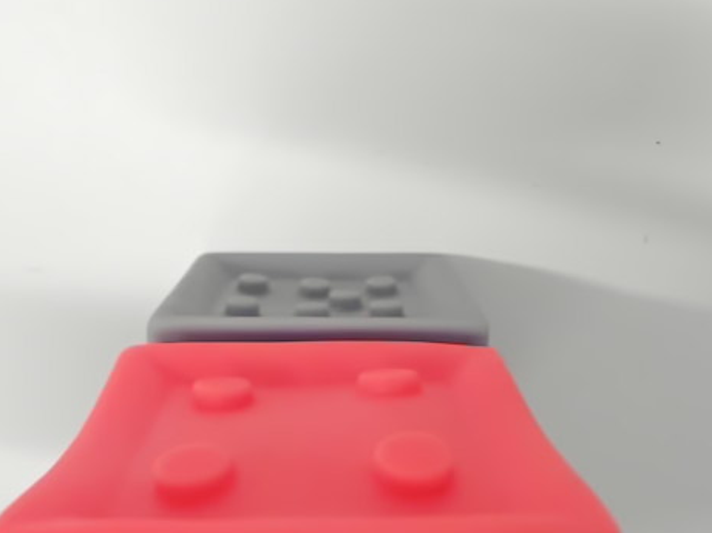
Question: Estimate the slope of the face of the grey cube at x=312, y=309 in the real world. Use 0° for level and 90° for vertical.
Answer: 89°

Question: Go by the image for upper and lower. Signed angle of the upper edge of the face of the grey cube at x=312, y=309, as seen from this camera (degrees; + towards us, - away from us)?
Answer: -76

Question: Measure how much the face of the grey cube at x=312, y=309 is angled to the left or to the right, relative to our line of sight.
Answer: Right by 1°

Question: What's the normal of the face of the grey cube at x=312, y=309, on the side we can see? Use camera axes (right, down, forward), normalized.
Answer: x=0.02, y=-0.98, z=-0.19

